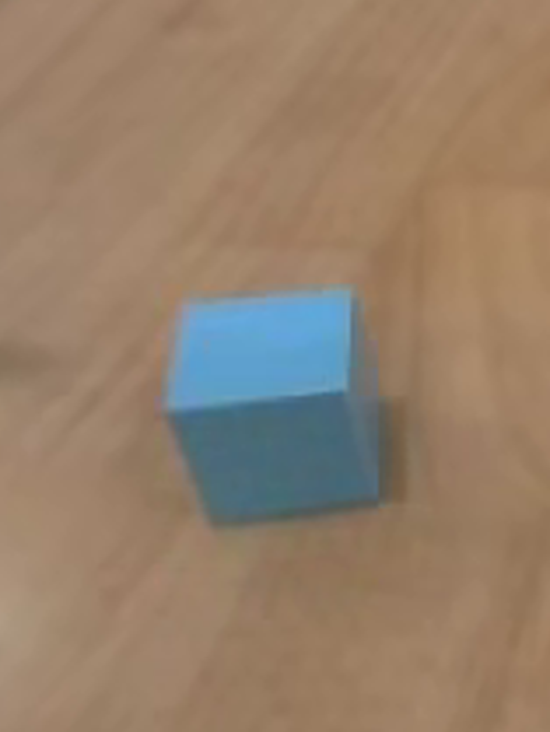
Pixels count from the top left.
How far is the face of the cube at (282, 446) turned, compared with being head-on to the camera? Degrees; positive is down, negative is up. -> 44
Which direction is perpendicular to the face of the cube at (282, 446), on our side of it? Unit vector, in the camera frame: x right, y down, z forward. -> x=-0.07, y=0.65, z=-0.76
